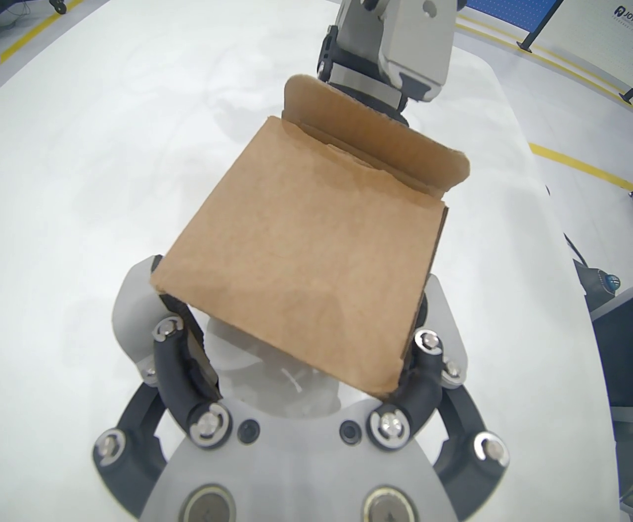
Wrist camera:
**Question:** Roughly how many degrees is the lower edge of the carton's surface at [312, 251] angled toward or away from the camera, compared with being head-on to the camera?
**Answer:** 26° toward the camera

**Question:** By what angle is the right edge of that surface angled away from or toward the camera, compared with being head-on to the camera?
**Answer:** 14° away from the camera

